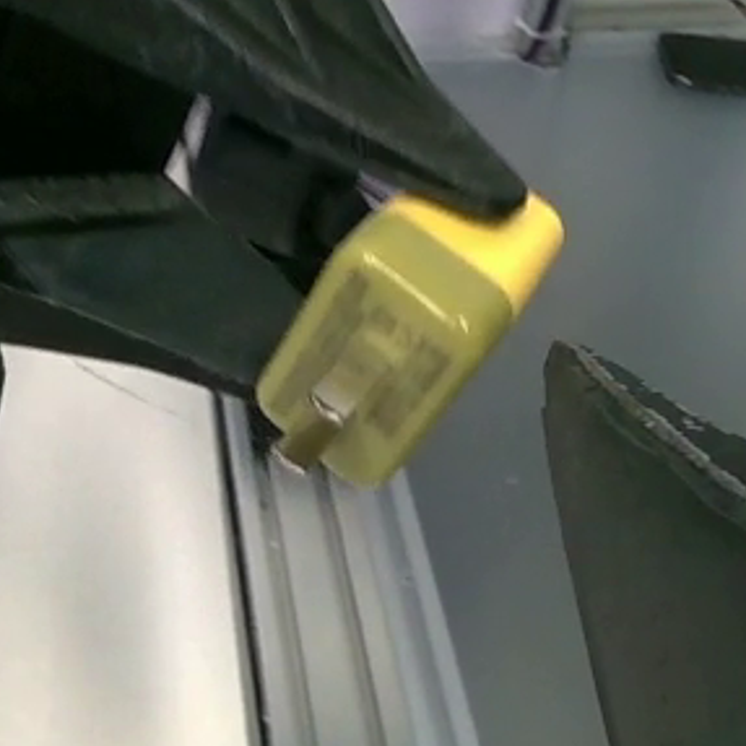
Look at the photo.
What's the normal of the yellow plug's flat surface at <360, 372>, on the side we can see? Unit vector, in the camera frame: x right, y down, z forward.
(-0.42, 0.46, -0.78)
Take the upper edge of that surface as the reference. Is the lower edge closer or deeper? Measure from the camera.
deeper
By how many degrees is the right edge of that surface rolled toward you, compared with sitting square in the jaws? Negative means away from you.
28
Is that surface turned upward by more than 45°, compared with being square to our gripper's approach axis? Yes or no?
no
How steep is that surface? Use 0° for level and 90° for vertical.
75°
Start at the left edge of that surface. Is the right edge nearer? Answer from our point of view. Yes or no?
yes
